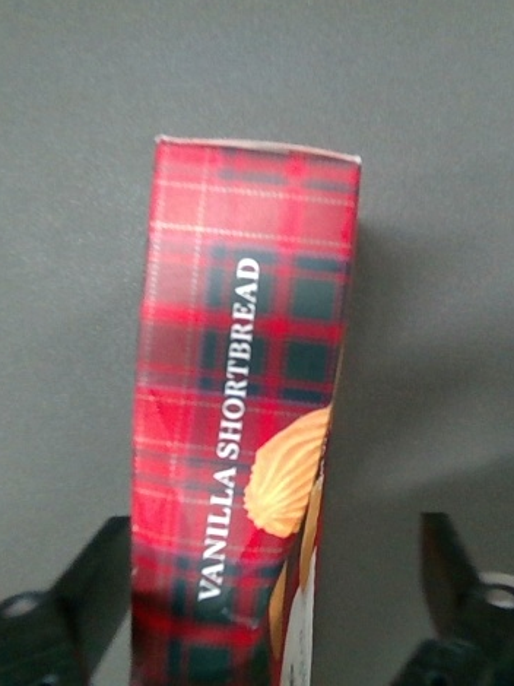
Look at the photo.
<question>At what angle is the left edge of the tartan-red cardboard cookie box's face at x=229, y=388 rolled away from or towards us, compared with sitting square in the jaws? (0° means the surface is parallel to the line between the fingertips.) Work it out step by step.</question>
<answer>Normal (right, down, forward): [-0.09, 0.07, -0.99]
Line between the fingertips: [0.99, -0.01, -0.10]
Result: 1 degree towards us.</answer>
